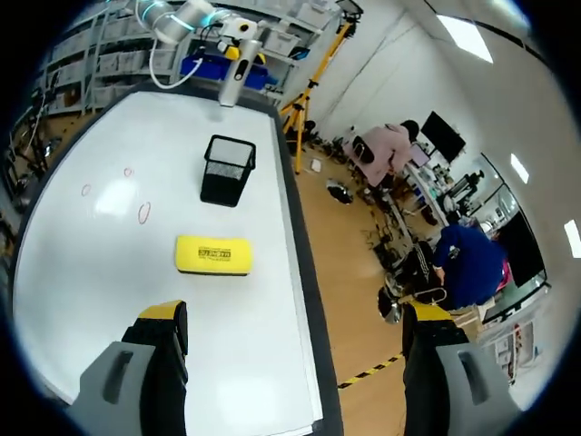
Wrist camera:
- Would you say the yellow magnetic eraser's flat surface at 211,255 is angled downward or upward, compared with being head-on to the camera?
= Up
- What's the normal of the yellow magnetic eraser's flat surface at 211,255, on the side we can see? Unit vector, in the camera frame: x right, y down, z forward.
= x=0.47, y=-0.53, z=-0.71
